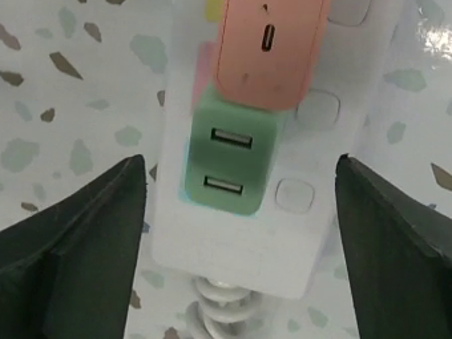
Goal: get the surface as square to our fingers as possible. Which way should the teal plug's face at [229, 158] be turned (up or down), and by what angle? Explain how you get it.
Normal (right, down, forward): x=-0.20, y=0.57, z=-0.79
Fingers: x=0.02, y=-0.84, z=0.55
Result: turn it 21 degrees down
